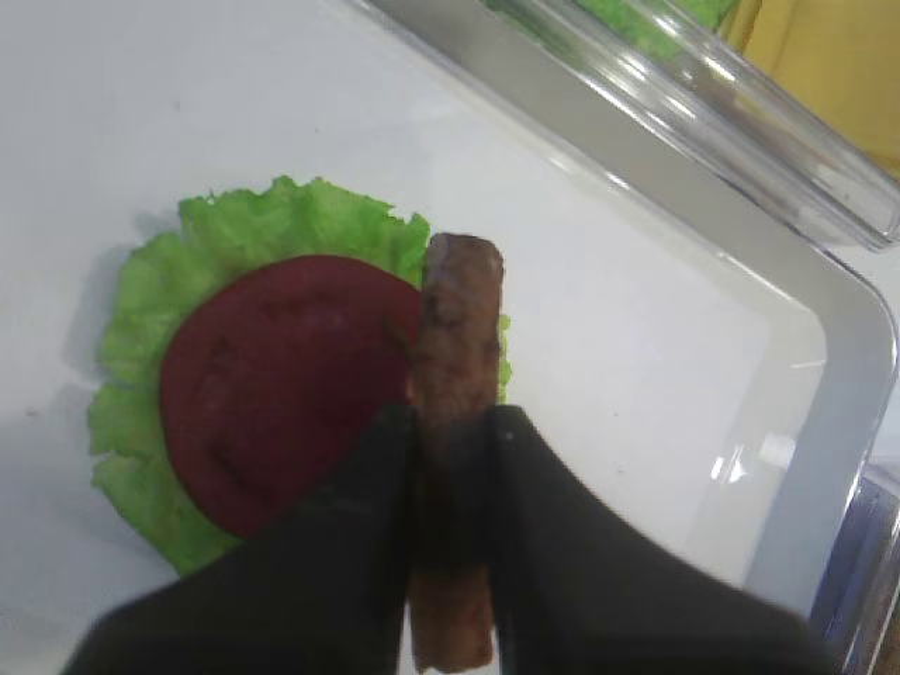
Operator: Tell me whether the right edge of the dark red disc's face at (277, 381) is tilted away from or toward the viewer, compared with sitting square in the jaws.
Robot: Away.
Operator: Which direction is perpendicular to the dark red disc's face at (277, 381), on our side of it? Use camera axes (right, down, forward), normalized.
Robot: [0.33, -0.01, -0.94]
